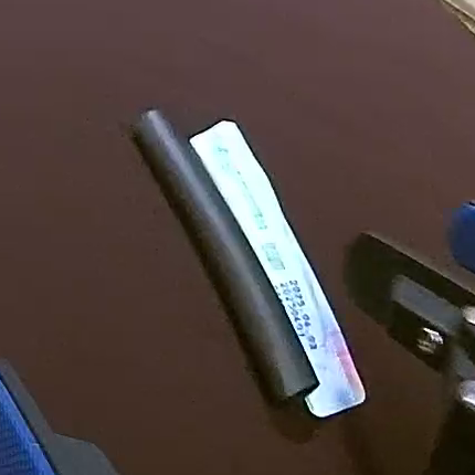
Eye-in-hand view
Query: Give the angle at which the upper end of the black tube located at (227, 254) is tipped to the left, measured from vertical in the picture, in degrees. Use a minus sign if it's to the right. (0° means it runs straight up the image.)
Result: 28
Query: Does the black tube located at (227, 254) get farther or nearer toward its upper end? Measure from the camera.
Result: Farther.
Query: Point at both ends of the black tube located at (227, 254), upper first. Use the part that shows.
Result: (144, 114) and (297, 400)
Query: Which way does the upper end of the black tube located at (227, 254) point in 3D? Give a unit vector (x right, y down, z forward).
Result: x=-0.47, y=-0.75, z=0.46
